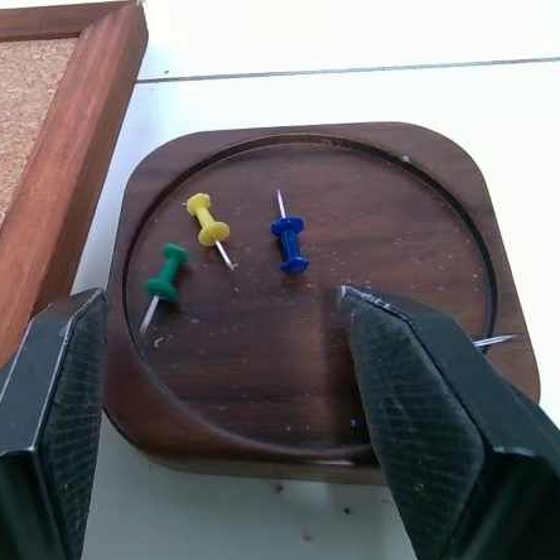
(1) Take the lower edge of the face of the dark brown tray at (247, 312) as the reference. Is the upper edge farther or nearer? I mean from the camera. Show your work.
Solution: Normal (right, down, forward): (0.04, -0.53, -0.85)
Result: farther
